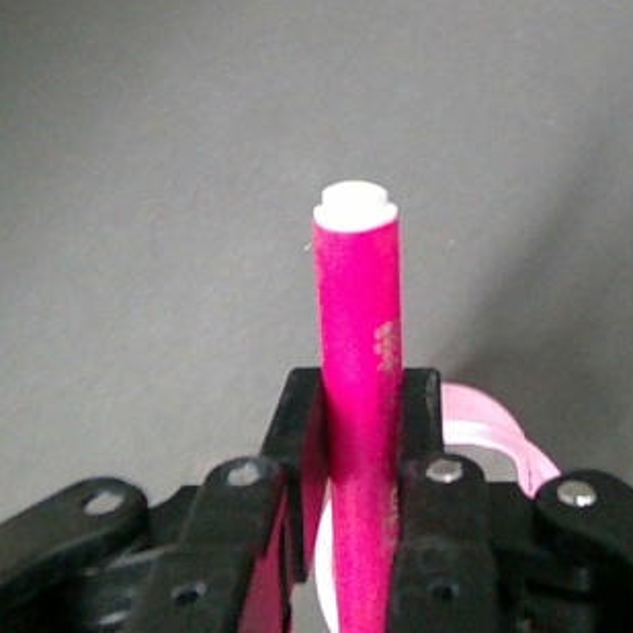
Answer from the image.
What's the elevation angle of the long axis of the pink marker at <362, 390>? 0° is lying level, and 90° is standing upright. 17 degrees
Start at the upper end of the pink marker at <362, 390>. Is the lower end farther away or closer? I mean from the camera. Farther away
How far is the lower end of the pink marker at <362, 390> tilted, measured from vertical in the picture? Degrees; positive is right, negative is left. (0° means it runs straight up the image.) 1
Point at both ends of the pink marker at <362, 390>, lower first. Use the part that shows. <365, 632> and <359, 181>
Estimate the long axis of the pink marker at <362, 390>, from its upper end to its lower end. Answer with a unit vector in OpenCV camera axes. x=0.03, y=0.94, z=0.35
